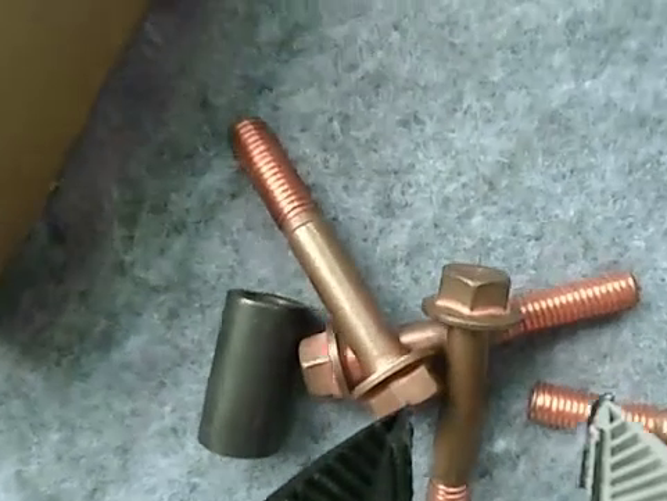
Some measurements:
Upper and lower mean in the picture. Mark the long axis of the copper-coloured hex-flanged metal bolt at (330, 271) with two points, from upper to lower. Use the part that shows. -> (240, 121) and (411, 408)
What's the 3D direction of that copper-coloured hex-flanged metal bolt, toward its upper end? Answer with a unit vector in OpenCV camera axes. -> (-0.46, -0.79, 0.40)
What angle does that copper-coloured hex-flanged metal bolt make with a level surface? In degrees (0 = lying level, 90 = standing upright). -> 15°
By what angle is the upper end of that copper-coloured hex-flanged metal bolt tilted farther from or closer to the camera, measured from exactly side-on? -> Farther by 24°
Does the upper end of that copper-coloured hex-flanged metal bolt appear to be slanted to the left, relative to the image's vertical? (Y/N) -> Y
